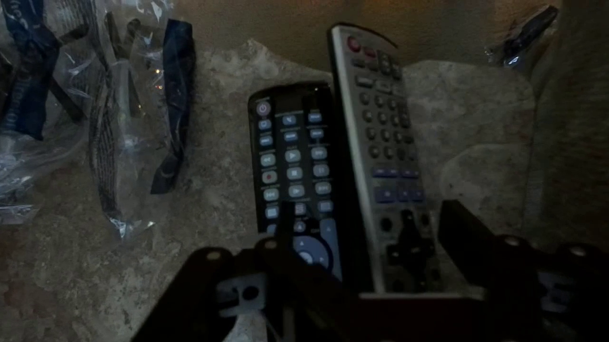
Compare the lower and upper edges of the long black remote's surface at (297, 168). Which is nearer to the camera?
lower
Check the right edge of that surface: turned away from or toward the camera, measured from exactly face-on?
toward
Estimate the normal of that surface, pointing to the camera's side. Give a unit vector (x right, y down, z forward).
x=-0.21, y=-0.17, z=-0.96
